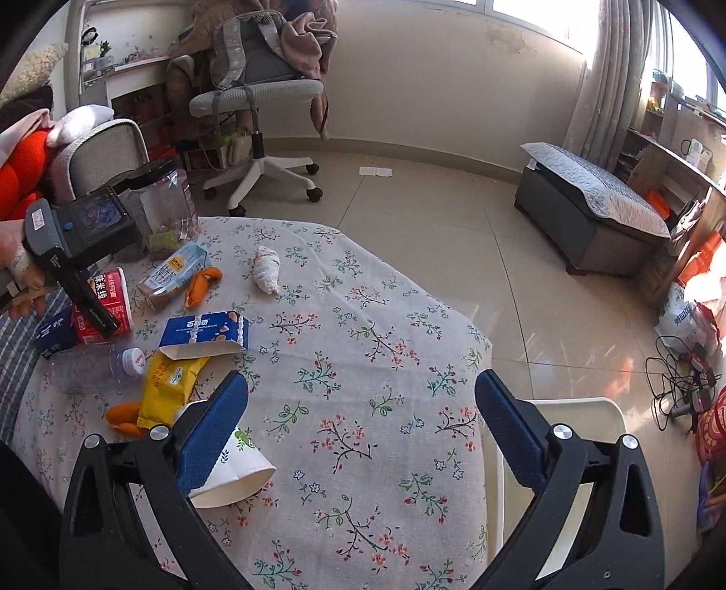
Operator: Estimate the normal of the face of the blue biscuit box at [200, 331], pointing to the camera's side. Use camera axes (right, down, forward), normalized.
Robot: [0.05, -0.85, -0.52]
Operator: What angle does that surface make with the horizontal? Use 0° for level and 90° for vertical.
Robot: 15 degrees.
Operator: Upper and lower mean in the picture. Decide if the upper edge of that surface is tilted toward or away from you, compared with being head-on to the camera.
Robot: Away.
